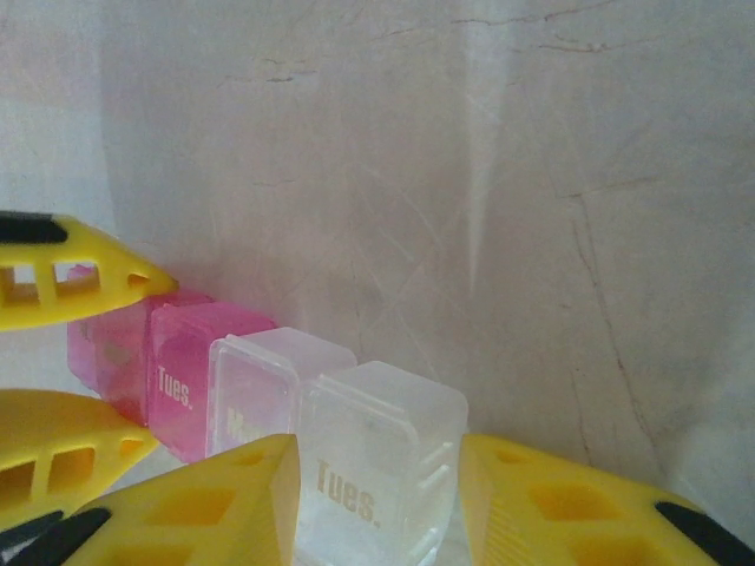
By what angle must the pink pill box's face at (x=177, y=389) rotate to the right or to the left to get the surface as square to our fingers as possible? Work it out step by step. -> Normal (right, down, forward): [-0.55, 0.05, -0.84]
Fingers: [-0.01, -0.44, 0.90]
Result: turn it to the right by 35°
